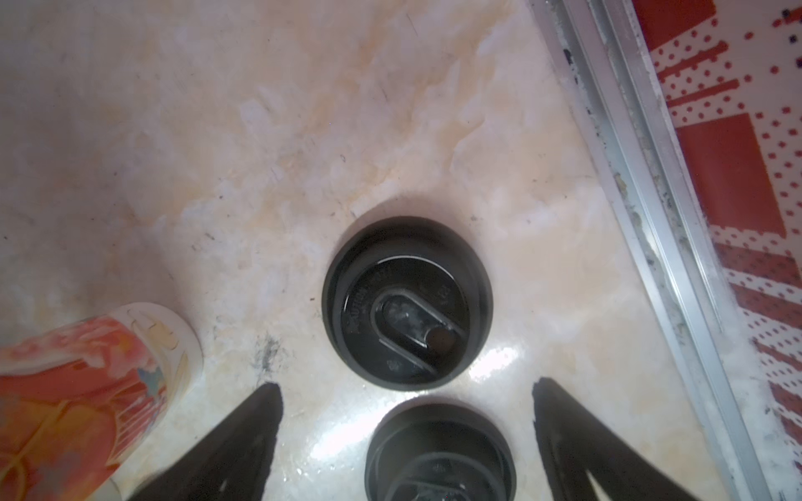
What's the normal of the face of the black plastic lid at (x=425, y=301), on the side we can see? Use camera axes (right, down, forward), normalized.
(-0.02, 0.21, -0.98)
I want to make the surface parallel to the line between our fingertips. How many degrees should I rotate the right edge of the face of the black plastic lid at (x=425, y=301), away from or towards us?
0°
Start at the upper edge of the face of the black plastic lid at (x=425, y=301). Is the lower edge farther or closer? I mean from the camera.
farther
